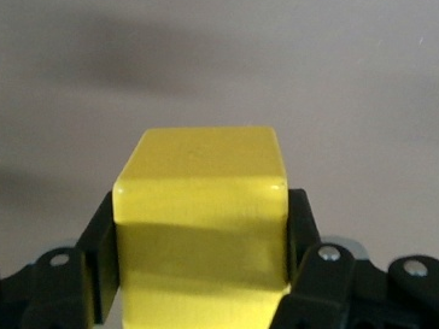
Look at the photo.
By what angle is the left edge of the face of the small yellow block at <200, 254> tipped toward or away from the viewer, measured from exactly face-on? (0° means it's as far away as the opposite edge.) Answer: 5 deg away
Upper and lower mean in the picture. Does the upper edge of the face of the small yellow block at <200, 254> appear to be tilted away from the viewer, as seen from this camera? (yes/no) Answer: No
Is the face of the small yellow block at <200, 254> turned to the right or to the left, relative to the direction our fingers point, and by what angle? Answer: 0 deg
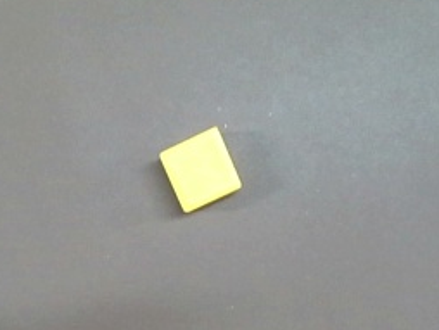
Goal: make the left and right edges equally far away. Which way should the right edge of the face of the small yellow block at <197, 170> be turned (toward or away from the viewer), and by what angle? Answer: Turn it 6 deg away from the viewer
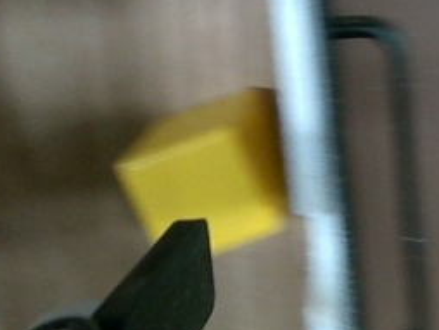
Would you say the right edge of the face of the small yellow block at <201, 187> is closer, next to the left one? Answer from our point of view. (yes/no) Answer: Yes
